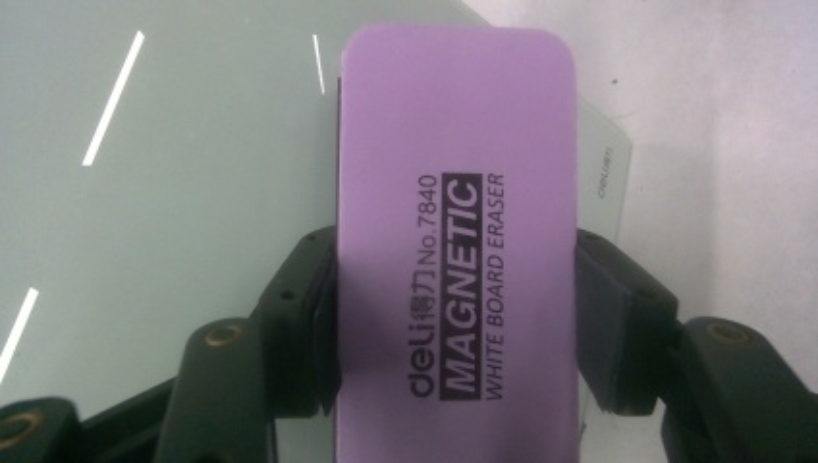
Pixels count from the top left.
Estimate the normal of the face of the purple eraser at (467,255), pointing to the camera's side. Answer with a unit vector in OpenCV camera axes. x=0.04, y=-0.10, z=-0.99
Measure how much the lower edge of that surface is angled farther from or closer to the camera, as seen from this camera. 2 degrees closer
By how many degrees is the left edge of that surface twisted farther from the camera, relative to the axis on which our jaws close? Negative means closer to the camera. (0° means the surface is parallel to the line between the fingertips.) -2
